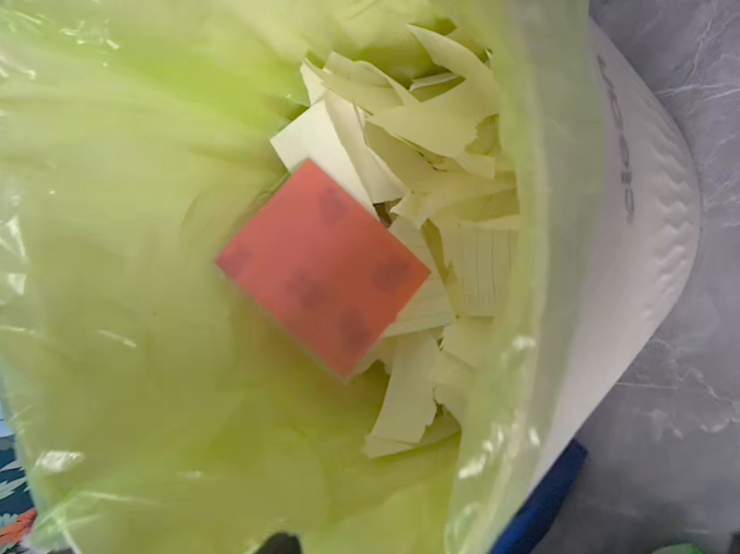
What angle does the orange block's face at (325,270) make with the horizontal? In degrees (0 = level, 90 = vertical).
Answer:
40°.
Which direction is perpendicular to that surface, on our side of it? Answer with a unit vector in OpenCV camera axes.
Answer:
[-0.05, -0.03, -1.00]
